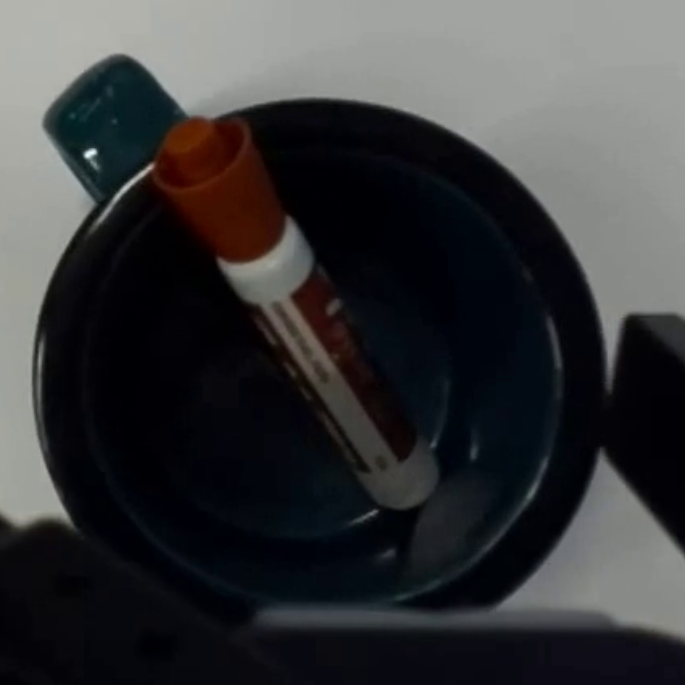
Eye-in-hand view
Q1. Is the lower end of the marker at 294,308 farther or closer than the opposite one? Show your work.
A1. Ends: lower 416,506; upper 179,123
Axis, upper to lower (right, down, forward): x=0.35, y=0.61, z=0.71
Result: farther

